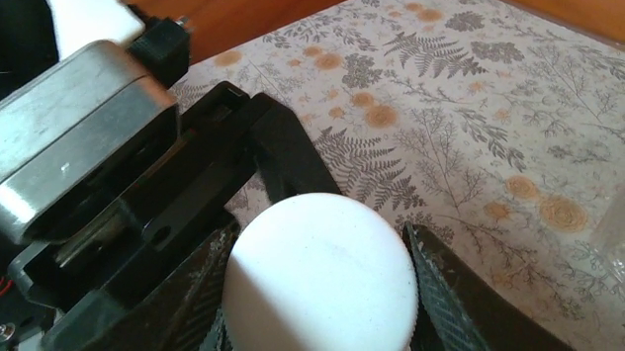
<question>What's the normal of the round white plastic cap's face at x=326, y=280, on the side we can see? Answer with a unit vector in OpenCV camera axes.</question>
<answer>(0.00, -0.19, -0.98)</answer>
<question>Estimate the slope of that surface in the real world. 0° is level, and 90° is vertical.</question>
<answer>29°</answer>
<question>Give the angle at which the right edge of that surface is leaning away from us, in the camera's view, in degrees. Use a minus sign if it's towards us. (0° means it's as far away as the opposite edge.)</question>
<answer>2</answer>
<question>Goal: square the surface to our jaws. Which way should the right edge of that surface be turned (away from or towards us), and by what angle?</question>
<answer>Turn it towards us by 1°</answer>
